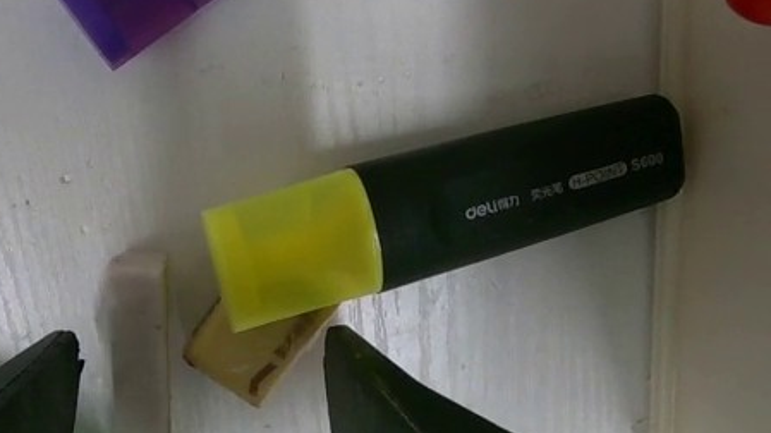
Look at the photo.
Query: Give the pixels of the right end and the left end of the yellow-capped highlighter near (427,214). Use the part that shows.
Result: (685,137) and (212,278)
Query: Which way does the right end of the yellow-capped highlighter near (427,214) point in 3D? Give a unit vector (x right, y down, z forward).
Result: x=0.90, y=-0.27, z=0.33
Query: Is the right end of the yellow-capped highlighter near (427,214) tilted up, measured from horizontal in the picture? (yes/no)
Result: yes
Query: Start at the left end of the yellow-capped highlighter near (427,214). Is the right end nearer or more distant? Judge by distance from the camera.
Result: more distant
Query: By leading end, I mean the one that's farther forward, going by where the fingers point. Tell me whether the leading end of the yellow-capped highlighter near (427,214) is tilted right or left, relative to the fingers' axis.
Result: right
